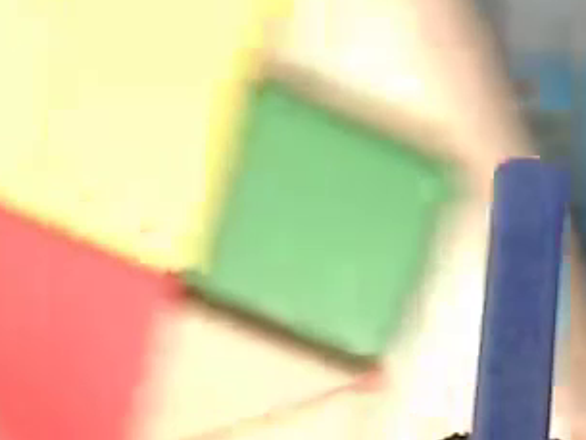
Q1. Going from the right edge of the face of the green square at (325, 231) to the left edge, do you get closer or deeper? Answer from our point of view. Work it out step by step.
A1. Normal (right, down, forward): x=-0.37, y=0.20, z=-0.91
Result: deeper

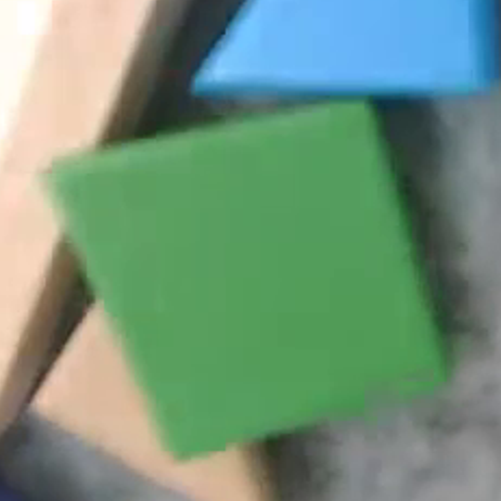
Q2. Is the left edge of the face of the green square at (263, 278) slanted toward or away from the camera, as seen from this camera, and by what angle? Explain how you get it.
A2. Normal (right, down, forward): x=-0.14, y=0.16, z=-0.98
Result: away by 8 deg

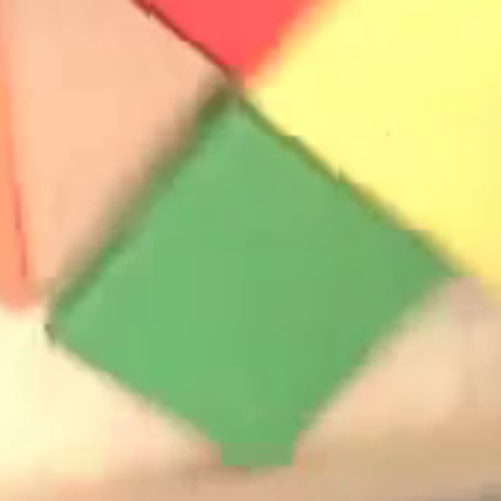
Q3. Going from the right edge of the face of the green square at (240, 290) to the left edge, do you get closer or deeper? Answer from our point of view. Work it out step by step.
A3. Normal (right, down, forward): x=0.31, y=0.40, z=-0.86
Result: closer

